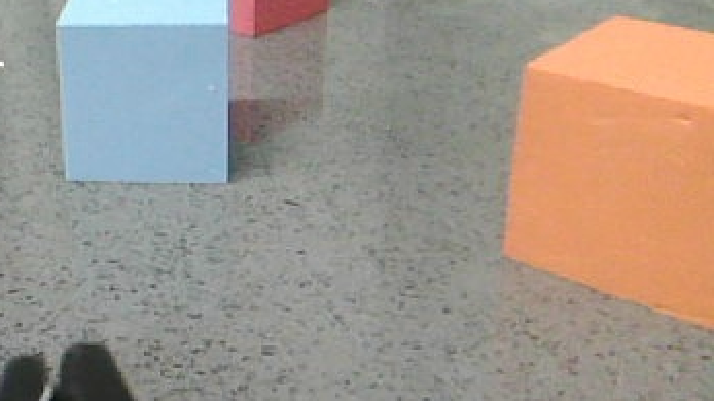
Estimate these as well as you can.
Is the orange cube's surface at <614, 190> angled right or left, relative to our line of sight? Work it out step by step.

Normal (right, down, forward): (-0.57, 0.35, -0.75)
Result: Left.

